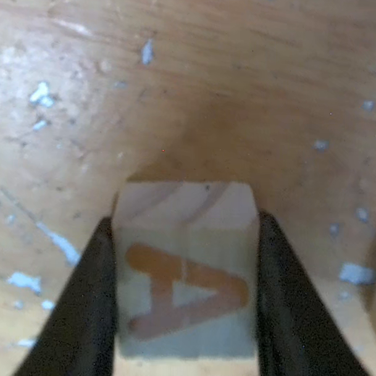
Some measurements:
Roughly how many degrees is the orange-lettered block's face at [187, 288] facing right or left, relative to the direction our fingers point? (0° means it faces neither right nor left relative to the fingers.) 0 degrees
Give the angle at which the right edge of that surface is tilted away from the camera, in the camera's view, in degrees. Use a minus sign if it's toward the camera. 2
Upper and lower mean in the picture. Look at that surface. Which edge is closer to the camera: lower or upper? the upper edge
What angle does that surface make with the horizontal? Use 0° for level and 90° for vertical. 7 degrees
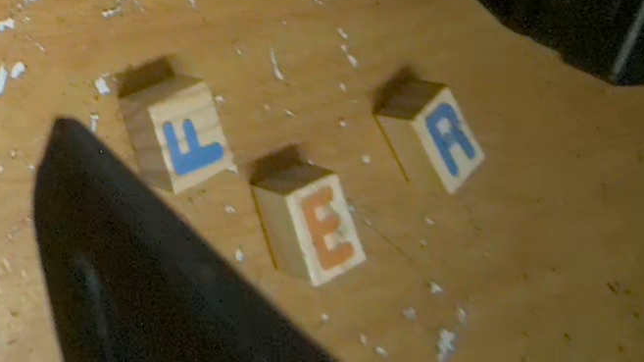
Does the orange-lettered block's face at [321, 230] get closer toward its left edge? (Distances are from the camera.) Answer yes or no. yes
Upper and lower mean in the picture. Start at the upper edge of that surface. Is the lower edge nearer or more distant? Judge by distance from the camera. more distant
